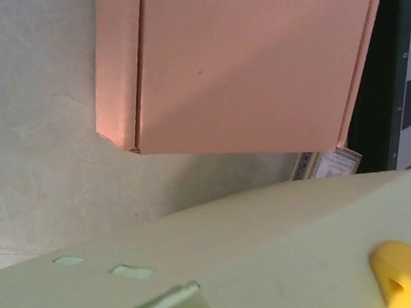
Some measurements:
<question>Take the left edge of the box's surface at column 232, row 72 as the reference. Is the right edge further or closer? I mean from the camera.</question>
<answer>Further.</answer>
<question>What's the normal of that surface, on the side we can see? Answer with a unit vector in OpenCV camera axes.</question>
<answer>x=0.52, y=0.25, z=-0.82</answer>
